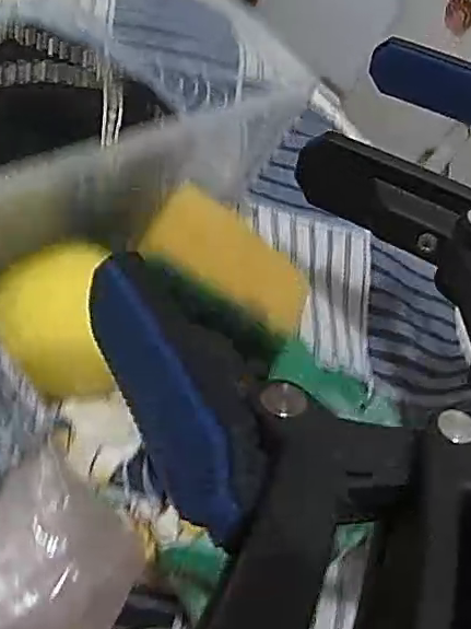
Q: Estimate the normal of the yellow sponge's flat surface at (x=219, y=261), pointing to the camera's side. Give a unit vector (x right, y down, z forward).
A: x=0.47, y=-0.06, z=-0.88
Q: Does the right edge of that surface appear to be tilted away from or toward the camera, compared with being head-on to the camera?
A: Away
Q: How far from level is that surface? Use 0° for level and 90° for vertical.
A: 27°
